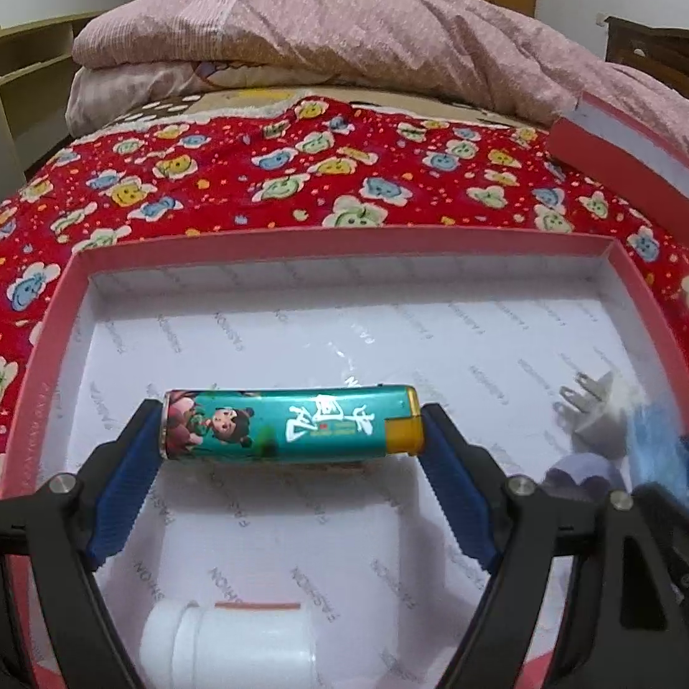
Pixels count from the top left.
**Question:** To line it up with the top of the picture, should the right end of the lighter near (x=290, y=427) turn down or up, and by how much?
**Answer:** turn it down by 1 degree

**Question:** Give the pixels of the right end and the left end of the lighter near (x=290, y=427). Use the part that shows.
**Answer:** (x=422, y=418) and (x=158, y=425)

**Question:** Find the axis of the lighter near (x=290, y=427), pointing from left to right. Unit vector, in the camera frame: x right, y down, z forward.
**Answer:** x=0.99, y=-0.03, z=0.15

